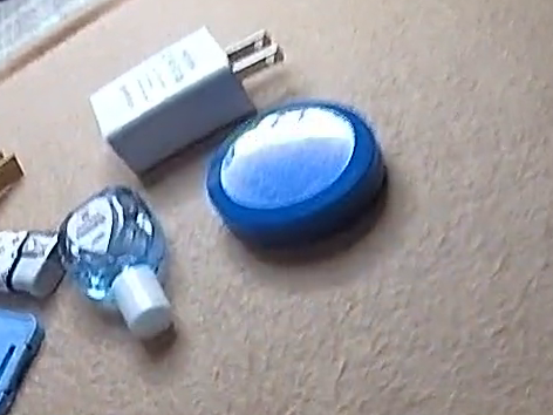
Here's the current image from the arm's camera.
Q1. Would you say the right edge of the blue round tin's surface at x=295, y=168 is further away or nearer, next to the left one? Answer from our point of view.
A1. Nearer.

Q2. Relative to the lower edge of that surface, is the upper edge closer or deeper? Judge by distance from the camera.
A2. Deeper.

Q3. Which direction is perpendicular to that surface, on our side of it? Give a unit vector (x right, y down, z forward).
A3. (-0.35, -0.60, -0.72)

